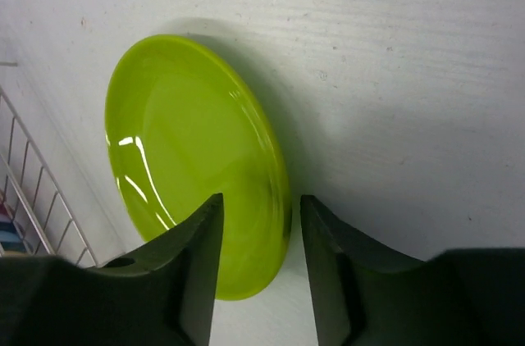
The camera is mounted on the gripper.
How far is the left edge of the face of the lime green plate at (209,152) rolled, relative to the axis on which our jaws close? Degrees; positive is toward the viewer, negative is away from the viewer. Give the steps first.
Normal (right, down, forward): x=-0.61, y=0.32, z=-0.72
Line between the fingertips: x=1.00, y=-0.01, z=-0.01
Result: -37
